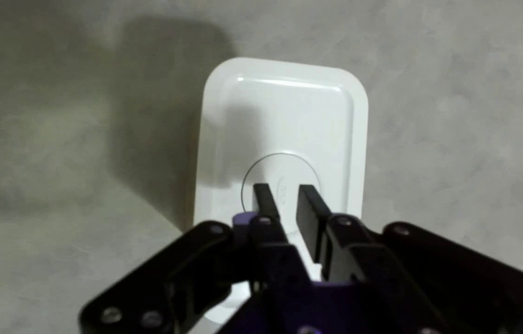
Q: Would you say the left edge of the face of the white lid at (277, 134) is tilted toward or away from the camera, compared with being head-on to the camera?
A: Toward.
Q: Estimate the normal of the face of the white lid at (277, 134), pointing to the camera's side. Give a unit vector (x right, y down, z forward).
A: (0.28, 0.02, -0.96)
